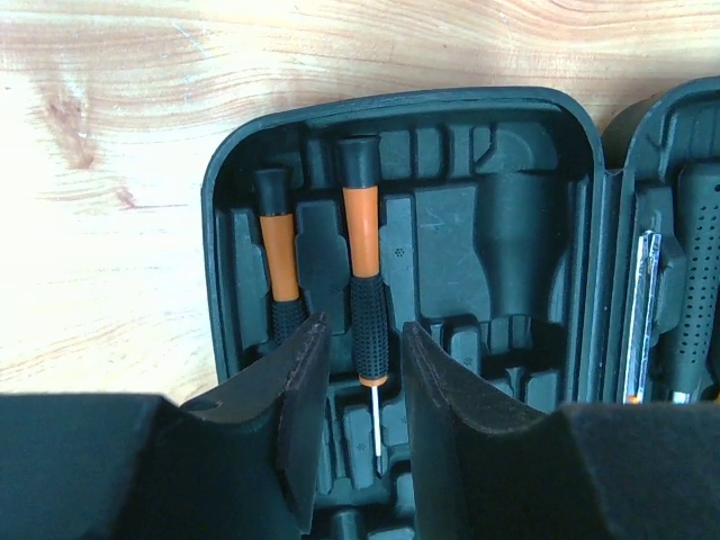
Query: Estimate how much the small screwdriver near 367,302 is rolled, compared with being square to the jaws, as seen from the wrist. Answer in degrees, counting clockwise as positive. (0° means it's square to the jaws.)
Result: -6
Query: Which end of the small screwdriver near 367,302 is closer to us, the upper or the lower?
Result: Upper
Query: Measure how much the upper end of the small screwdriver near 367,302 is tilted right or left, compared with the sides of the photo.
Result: Left by 4°
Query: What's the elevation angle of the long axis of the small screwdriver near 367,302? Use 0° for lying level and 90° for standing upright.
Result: 3°
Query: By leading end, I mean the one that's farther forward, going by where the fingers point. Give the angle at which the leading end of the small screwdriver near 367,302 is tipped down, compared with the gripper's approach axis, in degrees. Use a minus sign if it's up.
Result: -60
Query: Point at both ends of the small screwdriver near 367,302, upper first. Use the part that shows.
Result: 356,136 and 380,476
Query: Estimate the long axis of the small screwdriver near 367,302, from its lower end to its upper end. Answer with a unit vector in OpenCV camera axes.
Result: (-0.07, -0.94, -0.33)
